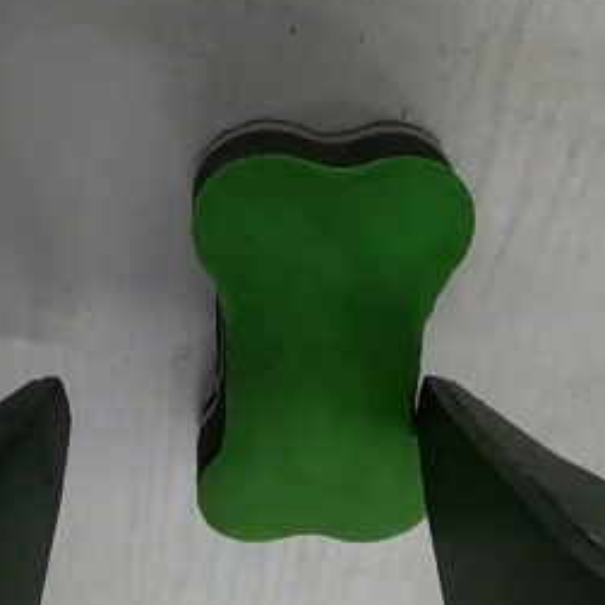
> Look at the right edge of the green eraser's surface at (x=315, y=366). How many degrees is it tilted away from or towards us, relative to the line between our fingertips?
0°
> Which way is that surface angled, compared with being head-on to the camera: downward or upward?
downward
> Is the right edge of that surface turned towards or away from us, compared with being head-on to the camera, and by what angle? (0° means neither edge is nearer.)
4° away from us
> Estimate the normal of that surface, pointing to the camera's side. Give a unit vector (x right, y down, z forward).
x=0.04, y=0.46, z=-0.89
